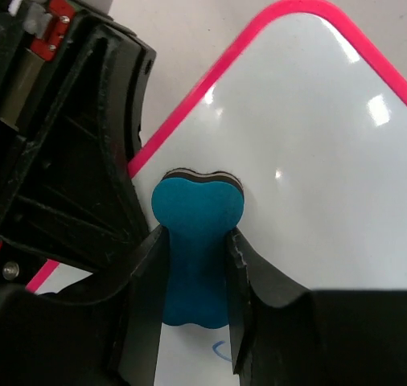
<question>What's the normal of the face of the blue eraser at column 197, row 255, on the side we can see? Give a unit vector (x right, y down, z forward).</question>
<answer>(-0.09, 0.25, -0.97)</answer>
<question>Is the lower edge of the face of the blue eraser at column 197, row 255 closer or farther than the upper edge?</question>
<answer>farther</answer>
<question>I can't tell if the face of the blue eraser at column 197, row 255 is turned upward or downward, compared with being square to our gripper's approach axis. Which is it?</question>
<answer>up</answer>
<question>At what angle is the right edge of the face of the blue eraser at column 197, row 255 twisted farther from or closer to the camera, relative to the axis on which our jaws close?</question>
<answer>closer by 3 deg</answer>
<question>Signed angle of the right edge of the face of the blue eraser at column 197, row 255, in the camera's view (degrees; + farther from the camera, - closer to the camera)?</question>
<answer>-7</answer>
